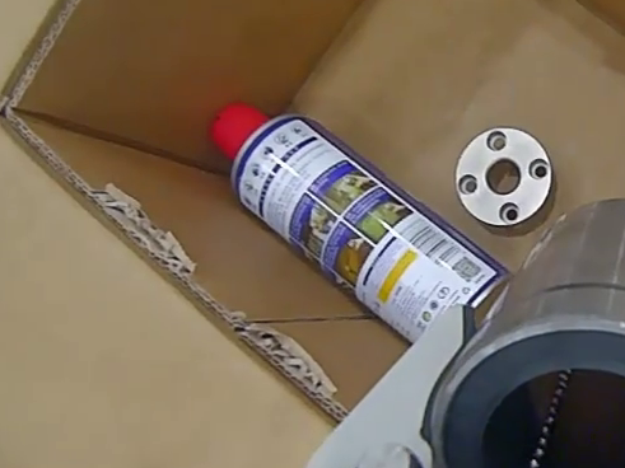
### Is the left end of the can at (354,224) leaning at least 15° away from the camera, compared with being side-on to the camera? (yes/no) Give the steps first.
Ends: left (222,110); right (468,323)
Axis, right to left (right, down, forward): (-0.64, -0.60, 0.49)
Result: yes

